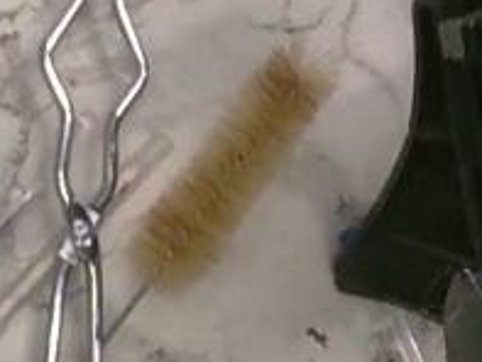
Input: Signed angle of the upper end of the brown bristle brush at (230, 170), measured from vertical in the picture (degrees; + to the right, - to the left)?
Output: 34
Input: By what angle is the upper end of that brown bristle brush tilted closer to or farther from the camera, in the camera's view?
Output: Farther by 25°
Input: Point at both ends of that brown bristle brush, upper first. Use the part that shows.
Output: (308, 55) and (152, 286)
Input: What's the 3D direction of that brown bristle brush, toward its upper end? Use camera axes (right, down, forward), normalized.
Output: x=0.51, y=-0.76, z=0.41
